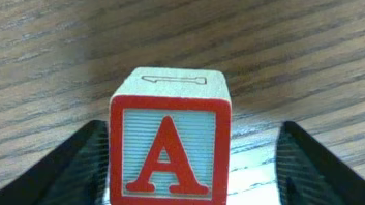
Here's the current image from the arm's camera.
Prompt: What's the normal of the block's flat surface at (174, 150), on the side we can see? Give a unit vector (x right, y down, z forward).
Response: [-0.05, 0.28, -0.96]

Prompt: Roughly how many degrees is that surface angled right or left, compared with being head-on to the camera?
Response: Left by 4°.

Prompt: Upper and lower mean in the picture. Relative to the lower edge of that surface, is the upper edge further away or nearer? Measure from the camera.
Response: Nearer.

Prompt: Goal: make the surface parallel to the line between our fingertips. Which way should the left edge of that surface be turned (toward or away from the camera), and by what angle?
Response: Turn it toward the camera by 2°.

